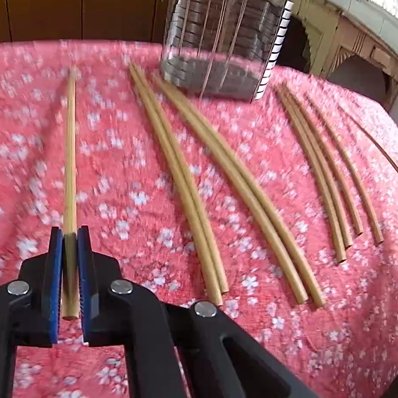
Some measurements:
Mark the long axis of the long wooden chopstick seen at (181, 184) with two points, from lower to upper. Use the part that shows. (217, 306) and (131, 66)
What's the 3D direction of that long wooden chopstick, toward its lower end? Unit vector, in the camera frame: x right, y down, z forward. x=0.32, y=0.81, z=-0.49
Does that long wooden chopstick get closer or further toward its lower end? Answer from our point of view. closer
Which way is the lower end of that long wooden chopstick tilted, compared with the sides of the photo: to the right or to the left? to the right
